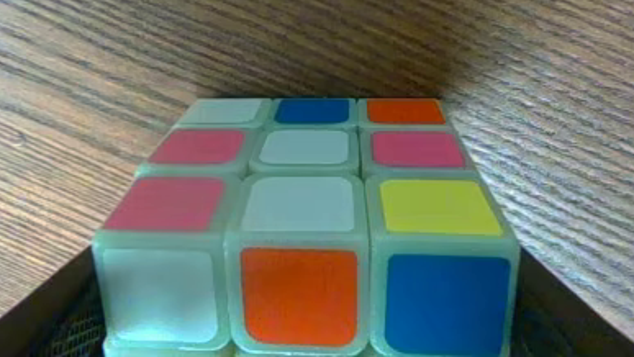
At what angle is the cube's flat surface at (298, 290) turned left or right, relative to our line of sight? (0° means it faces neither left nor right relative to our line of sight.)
4° left

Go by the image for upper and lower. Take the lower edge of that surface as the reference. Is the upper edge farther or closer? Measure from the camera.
closer

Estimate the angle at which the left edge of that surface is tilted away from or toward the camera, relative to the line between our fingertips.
5° away from the camera

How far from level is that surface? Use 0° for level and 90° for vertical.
4°

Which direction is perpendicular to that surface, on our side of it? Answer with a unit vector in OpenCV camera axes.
[-0.03, 0.39, -0.92]

